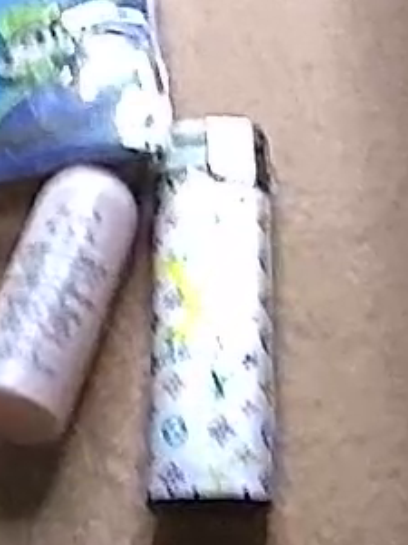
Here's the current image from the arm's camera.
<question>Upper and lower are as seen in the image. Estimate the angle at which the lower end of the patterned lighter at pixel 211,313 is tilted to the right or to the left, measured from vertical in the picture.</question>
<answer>0 degrees</answer>
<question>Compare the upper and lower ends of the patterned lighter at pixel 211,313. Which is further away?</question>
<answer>Upper</answer>
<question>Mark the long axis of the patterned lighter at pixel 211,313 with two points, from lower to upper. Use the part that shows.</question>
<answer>209,510 and 207,116</answer>
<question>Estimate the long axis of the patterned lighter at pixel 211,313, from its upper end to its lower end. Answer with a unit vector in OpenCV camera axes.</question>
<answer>x=0.00, y=0.84, z=-0.55</answer>
